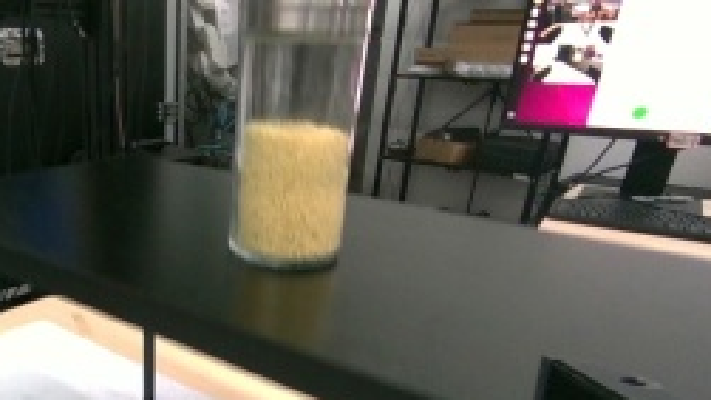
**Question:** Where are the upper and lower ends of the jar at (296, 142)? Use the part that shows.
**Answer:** (313, 0) and (281, 268)

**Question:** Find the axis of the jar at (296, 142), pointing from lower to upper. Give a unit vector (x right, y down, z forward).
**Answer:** (0.13, -0.97, -0.21)

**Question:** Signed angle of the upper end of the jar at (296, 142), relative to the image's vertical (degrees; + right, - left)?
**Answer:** 7

